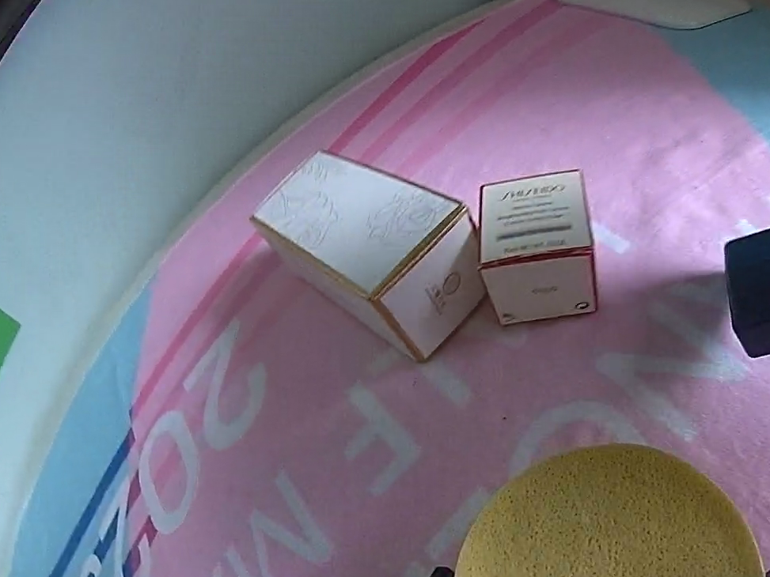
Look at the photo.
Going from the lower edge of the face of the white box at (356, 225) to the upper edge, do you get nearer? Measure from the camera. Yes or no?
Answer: No
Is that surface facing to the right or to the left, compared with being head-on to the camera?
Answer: Left
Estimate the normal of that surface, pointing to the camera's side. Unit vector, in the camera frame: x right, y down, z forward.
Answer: (-0.43, -0.57, -0.70)
